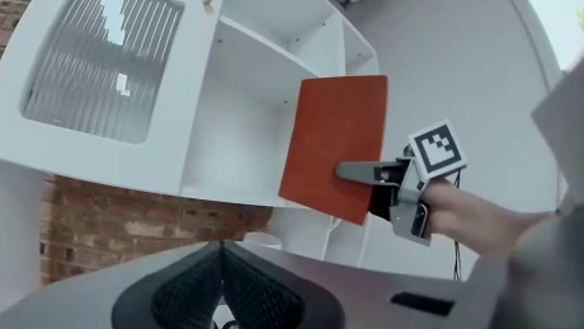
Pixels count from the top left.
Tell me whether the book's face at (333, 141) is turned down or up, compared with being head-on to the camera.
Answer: Up.
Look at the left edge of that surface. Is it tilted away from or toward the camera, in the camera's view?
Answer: Away.
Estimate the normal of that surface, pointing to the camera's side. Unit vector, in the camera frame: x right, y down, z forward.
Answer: [-0.51, -0.10, -0.85]
